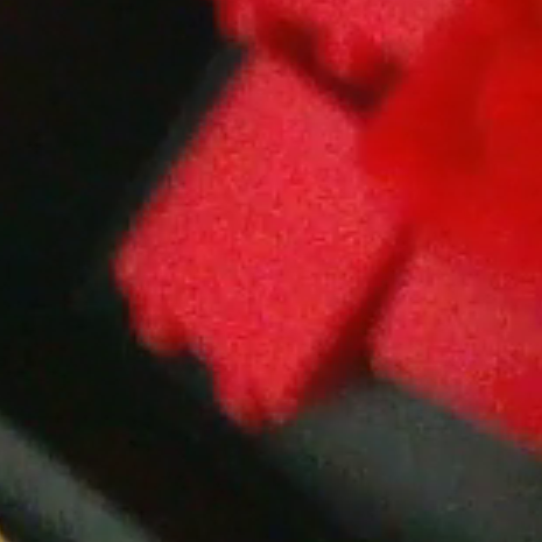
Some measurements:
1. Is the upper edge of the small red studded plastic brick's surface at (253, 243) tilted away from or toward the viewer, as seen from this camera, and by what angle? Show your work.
Normal (right, down, forward): (-0.38, 0.01, -0.92)
Result: 0°
